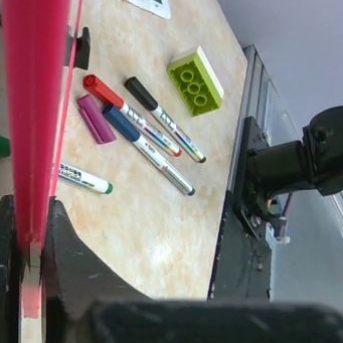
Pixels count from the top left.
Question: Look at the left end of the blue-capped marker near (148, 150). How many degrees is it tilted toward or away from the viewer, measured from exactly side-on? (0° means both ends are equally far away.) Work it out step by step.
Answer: Ends: left (105, 108); right (193, 195)
Axis, right to left (right, down, forward): (-0.47, -0.49, -0.73)
Result: Toward the viewer by 44 degrees.

